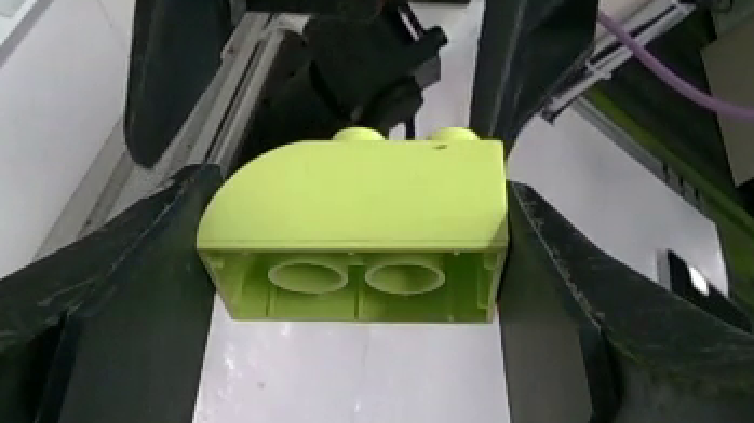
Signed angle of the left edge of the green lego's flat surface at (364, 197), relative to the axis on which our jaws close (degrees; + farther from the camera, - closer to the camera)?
2

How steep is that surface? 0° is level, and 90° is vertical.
43°

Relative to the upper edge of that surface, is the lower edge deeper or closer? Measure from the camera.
Closer

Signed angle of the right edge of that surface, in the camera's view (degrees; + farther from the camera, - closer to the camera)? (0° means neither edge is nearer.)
-4

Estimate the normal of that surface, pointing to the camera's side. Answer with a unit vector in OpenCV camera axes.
(-0.05, -0.41, -0.91)

